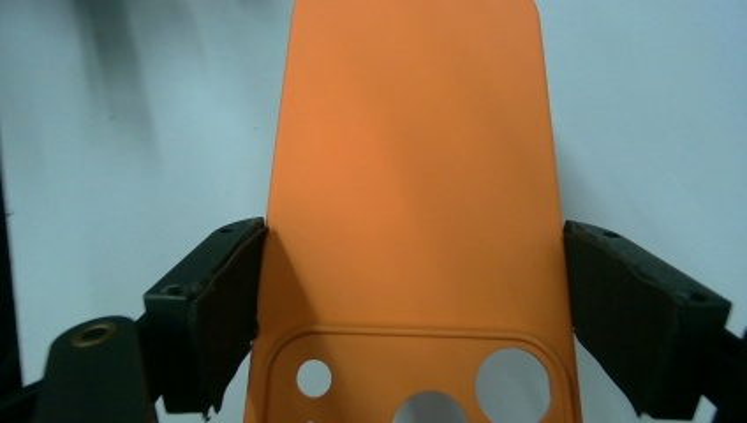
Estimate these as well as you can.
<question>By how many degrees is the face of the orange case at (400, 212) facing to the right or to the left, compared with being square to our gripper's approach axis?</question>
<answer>2° left</answer>
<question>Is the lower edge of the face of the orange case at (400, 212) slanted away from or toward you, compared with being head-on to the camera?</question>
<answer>toward</answer>
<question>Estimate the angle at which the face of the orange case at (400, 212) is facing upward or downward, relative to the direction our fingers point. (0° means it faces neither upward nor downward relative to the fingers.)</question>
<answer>35° up</answer>
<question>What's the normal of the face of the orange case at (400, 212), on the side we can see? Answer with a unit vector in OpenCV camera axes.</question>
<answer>(-0.02, -0.30, -0.95)</answer>
